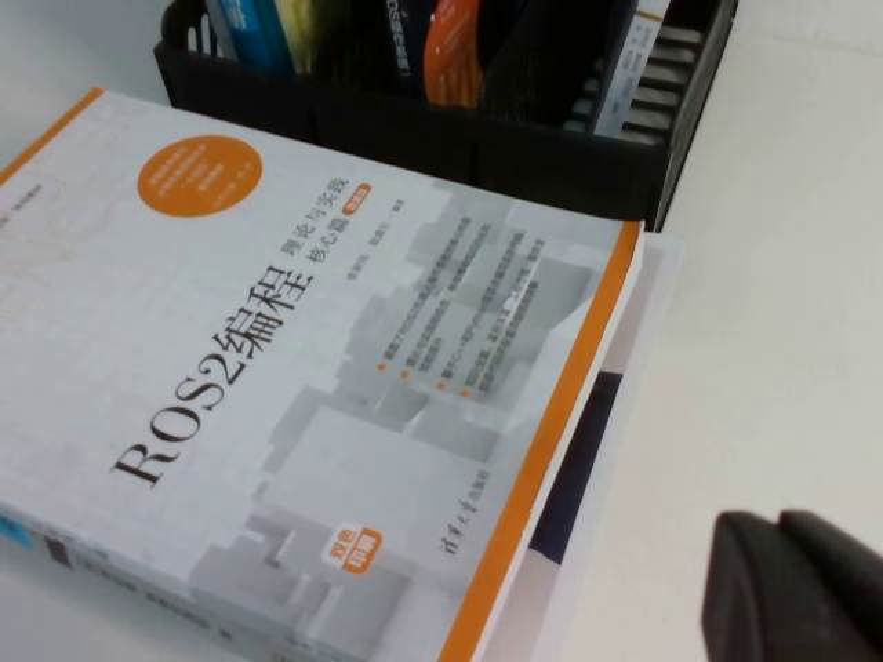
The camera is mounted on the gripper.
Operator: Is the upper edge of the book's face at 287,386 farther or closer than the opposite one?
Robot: Farther.
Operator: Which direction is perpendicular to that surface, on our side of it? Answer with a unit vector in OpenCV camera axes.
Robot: [-0.02, -0.63, -0.78]
